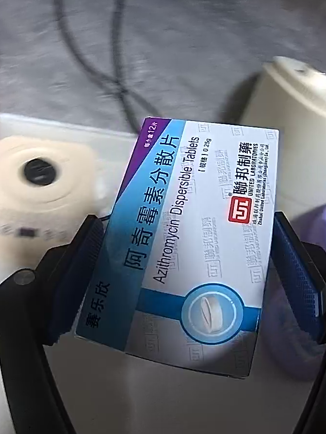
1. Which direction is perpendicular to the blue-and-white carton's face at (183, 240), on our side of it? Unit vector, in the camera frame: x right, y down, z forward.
(-0.13, -0.37, -0.92)
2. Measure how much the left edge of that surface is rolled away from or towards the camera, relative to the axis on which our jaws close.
away from the camera by 5 degrees
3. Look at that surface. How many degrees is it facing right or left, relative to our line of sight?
left by 4 degrees
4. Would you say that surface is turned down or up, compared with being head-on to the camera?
up
